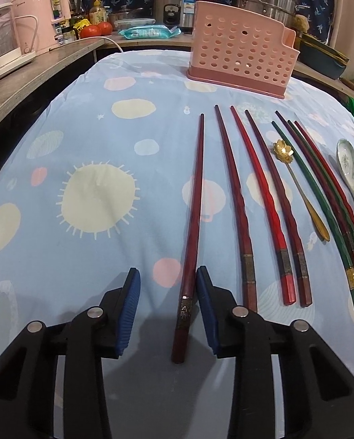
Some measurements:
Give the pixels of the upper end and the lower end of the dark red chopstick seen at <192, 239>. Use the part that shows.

<201, 113> and <176, 363>

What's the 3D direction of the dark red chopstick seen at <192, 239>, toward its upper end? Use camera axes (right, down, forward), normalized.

[0.12, -0.84, 0.53]

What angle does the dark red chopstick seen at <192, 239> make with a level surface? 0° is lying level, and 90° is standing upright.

1°

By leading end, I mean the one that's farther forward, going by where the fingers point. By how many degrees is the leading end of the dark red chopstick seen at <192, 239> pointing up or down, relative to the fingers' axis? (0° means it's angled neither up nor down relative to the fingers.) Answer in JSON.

{"direction": "up", "degrees": 43}

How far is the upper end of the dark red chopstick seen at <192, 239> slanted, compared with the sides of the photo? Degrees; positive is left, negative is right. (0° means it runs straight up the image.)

-6

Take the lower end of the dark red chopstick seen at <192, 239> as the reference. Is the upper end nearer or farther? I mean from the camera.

farther

